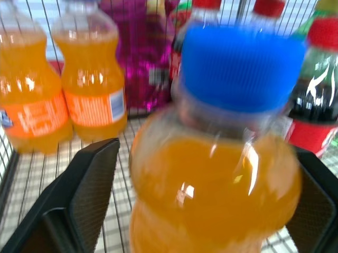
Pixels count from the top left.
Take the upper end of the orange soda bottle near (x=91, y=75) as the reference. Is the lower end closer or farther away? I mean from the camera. Farther away
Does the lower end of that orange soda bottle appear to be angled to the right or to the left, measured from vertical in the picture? To the right
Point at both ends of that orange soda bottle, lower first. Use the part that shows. (x=102, y=139) and (x=78, y=0)
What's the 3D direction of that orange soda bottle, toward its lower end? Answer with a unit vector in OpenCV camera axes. [0.02, 0.90, 0.43]
